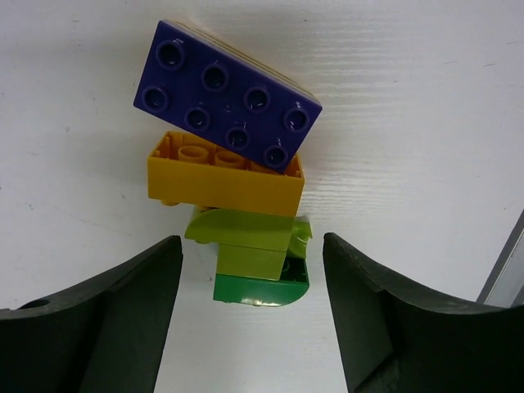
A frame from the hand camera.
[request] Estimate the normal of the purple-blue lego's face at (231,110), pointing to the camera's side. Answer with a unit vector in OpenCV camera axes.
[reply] [0.02, 0.48, -0.88]
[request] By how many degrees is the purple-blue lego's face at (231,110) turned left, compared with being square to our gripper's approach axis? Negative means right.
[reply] -2
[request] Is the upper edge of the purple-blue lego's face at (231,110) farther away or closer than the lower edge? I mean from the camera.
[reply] closer
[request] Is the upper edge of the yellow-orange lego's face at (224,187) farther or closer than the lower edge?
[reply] closer
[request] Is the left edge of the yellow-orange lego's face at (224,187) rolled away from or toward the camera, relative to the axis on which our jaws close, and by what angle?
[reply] 3° toward
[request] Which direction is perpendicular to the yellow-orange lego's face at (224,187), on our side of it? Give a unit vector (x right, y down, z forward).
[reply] [0.05, 0.49, -0.87]
